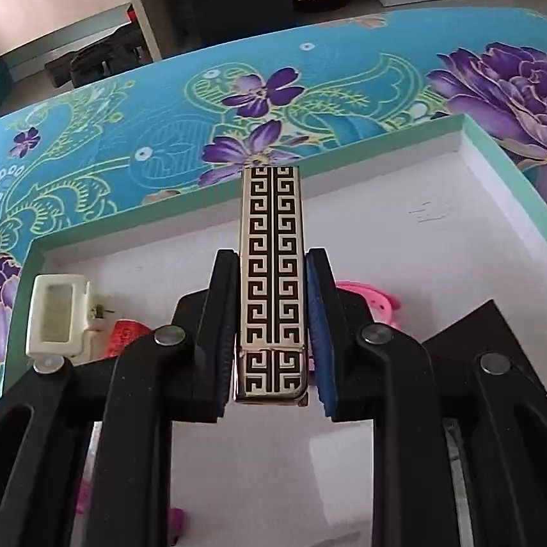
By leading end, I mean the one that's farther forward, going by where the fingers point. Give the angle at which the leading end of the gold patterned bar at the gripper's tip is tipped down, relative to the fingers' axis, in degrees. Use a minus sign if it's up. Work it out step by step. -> Ends: upper (272, 166); lower (272, 403)
Axis, lower to upper (right, down, forward): [0.00, -0.92, 0.38]
Fingers: [-0.02, -0.52, 0.85]
Result: -36
